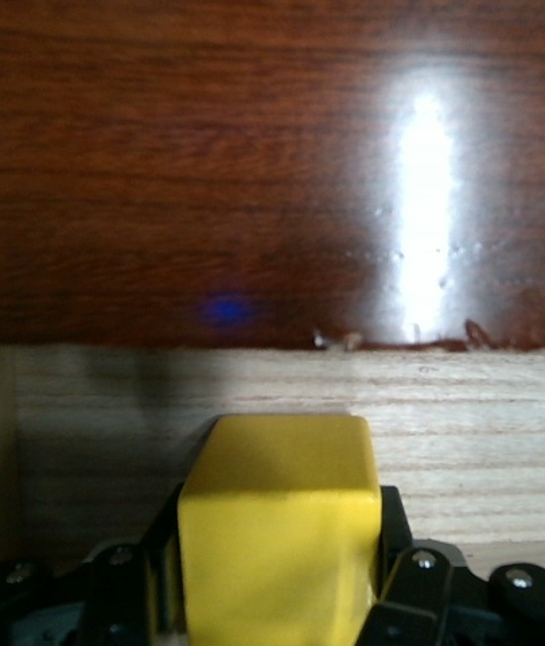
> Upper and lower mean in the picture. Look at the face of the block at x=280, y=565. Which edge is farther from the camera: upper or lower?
lower
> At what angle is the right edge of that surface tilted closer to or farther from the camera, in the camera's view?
1° closer
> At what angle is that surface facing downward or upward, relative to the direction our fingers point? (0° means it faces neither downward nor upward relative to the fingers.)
1° down
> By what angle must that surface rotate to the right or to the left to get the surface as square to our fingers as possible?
turn it 3° left
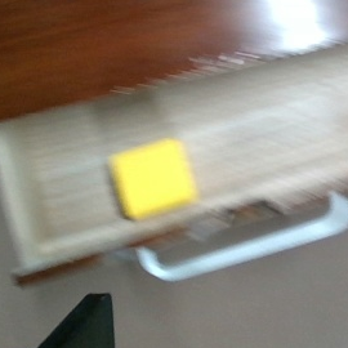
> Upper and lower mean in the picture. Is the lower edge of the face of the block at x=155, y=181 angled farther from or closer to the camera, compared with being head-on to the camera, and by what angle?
5° closer
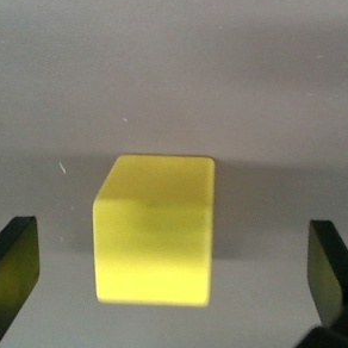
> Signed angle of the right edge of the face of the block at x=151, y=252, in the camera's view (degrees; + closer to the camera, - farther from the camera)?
10
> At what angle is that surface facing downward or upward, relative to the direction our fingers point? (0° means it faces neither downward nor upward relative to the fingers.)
5° down
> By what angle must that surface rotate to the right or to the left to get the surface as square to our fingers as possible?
turn it 3° right
